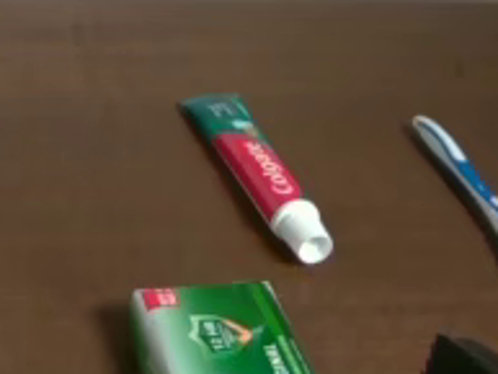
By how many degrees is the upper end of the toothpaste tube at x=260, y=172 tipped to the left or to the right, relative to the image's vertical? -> 35 degrees left
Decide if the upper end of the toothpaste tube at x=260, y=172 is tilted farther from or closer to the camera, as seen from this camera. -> farther
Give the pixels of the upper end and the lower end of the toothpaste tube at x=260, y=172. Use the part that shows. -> x=202, y=89 and x=322, y=260
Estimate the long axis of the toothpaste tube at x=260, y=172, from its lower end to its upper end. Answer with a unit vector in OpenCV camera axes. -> x=-0.34, y=-0.55, z=0.76
